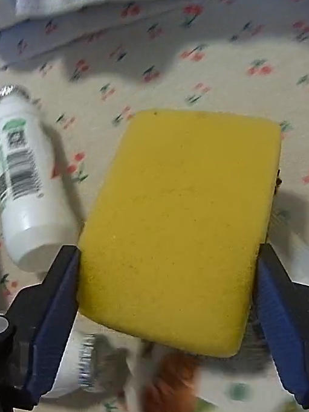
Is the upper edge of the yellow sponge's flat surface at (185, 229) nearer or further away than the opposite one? further away
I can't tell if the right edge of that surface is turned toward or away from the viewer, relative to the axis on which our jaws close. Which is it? toward the viewer
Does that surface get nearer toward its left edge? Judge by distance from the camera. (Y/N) N
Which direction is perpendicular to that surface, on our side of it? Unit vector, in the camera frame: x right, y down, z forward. [-0.21, -0.44, -0.88]
